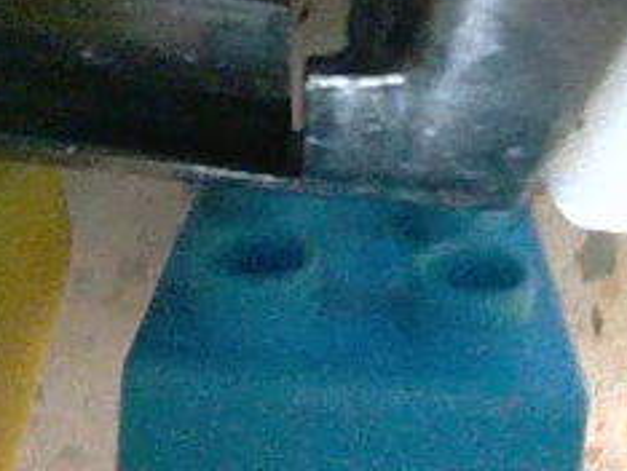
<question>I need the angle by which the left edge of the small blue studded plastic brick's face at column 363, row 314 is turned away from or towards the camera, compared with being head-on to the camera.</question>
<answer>2° towards.</answer>
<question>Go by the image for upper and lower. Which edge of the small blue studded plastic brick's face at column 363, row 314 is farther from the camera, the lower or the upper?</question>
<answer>Upper.</answer>
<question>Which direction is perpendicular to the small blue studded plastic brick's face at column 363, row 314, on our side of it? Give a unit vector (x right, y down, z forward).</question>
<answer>[0.00, -0.73, -0.68]</answer>
